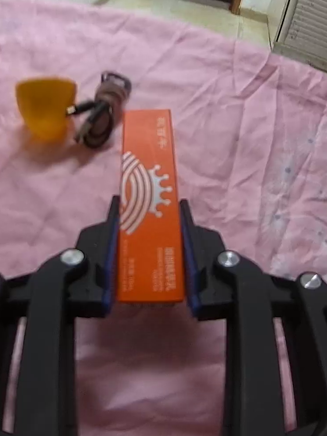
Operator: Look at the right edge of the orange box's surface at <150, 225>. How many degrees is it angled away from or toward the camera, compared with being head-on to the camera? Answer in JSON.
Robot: {"direction": "toward", "degrees": 4}
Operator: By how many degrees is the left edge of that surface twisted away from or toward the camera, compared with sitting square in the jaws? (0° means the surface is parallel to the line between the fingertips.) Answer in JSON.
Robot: {"direction": "away", "degrees": 4}
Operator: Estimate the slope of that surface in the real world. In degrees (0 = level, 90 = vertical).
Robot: 7 degrees
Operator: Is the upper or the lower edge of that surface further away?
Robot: the upper edge
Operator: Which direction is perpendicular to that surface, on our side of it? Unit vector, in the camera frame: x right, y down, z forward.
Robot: [-0.02, -0.39, -0.92]
